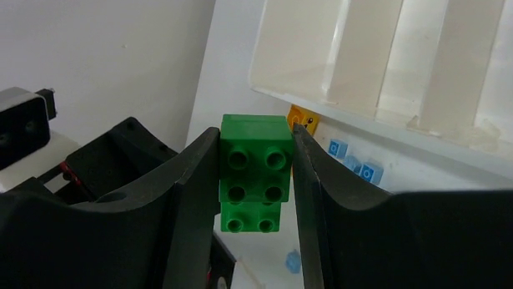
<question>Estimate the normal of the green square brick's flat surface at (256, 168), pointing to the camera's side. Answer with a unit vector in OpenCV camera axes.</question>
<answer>[0.01, 0.41, -0.91]</answer>
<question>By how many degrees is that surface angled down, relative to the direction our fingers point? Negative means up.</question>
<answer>-35</answer>
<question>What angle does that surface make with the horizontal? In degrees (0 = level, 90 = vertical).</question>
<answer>67°</answer>
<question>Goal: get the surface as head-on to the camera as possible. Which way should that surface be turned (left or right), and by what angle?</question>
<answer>Turn it 1° left</answer>
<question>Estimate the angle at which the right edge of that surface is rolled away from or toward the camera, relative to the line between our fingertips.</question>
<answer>3° away</answer>
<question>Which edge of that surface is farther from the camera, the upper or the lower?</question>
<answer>Lower</answer>
